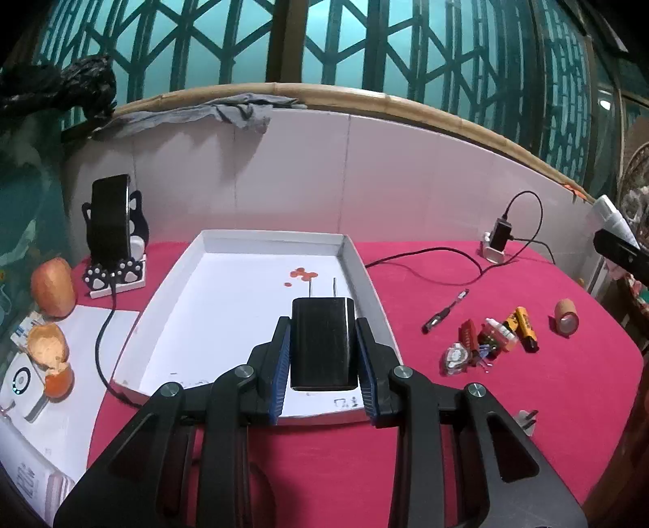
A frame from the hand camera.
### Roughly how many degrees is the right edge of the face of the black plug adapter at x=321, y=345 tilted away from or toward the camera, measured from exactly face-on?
3 degrees toward.

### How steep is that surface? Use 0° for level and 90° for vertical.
34 degrees.

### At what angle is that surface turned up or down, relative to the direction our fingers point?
40 degrees up.

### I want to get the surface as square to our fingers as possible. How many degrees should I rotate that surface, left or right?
Turn it 6 degrees right.

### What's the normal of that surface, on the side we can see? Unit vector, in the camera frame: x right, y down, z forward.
x=-0.05, y=-0.43, z=-0.90

